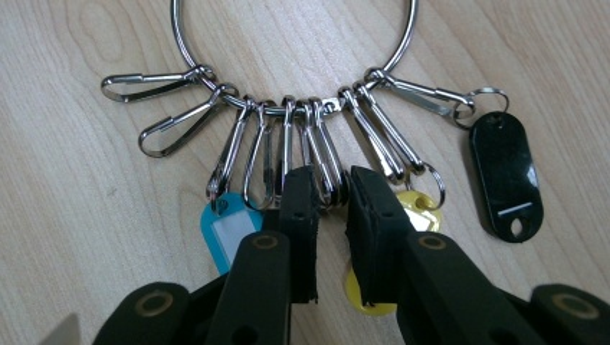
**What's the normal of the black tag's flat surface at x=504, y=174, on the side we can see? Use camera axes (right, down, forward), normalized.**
[0.04, 0.01, -1.00]

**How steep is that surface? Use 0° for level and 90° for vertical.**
2°.

